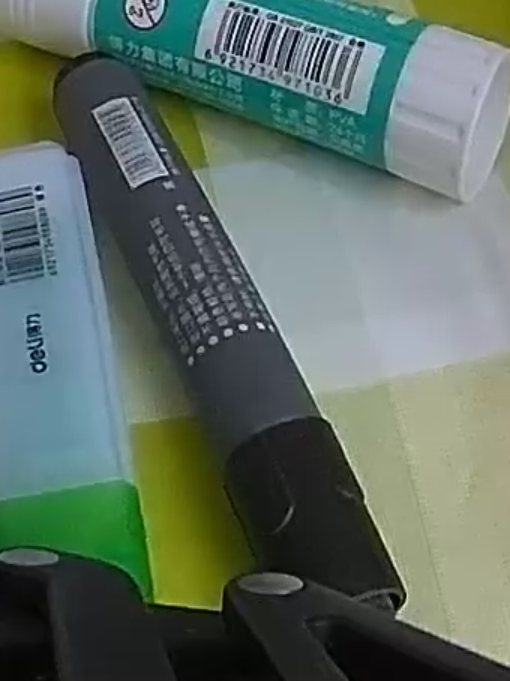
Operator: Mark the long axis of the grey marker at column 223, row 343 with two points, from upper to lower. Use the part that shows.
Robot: column 72, row 61 and column 357, row 630
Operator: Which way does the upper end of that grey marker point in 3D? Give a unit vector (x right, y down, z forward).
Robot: (-0.40, -0.74, 0.54)
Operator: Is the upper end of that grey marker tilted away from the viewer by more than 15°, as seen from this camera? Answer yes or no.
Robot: yes
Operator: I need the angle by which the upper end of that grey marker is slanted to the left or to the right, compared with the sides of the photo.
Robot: 27° left
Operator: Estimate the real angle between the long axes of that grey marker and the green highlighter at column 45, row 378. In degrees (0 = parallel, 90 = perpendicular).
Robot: 11°
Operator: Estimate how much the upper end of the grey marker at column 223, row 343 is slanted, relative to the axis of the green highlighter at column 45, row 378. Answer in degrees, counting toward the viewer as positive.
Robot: 3
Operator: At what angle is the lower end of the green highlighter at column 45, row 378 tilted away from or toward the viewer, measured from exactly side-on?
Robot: 38° toward
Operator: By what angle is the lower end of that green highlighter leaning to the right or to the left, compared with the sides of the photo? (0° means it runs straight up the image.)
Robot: 7° right
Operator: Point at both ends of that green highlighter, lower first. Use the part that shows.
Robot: column 69, row 608 and column 15, row 148
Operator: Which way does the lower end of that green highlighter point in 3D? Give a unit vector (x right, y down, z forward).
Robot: (0.22, 0.78, -0.58)
